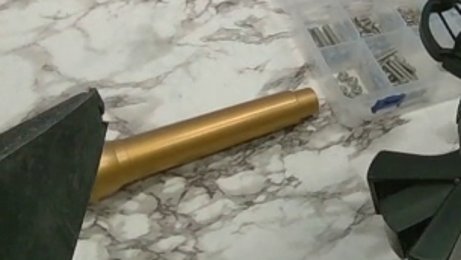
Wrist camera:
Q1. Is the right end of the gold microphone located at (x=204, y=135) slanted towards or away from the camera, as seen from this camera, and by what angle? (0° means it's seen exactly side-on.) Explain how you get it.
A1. Ends: right (x=317, y=98); left (x=83, y=174)
Axis, left to right (right, down, forward): x=0.92, y=-0.29, z=0.27
Result: away from the camera by 14 degrees

